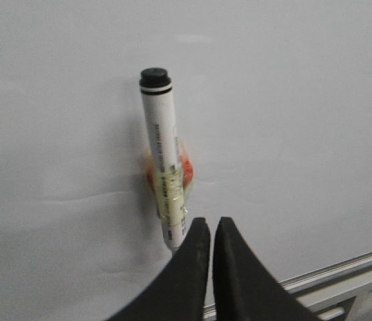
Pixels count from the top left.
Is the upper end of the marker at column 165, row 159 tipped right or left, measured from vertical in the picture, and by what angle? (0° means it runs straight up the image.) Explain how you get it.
Ends: upper column 153, row 67; lower column 177, row 253
Result: 7 degrees left
